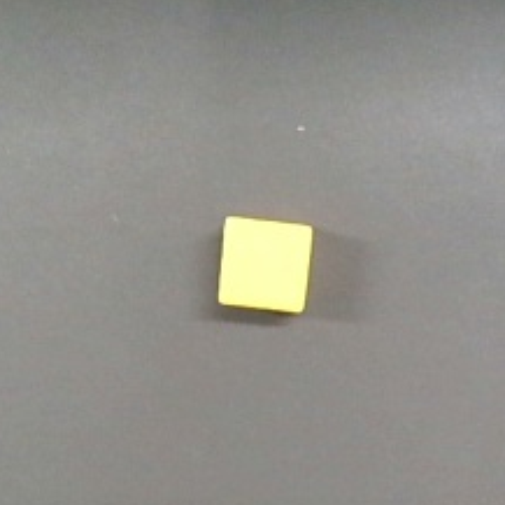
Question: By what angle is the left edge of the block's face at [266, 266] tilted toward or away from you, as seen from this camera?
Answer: 2 deg away from me

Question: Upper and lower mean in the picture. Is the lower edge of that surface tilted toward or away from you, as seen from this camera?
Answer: away from me

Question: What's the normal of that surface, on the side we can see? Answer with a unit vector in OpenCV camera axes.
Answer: [-0.05, 0.15, -0.99]

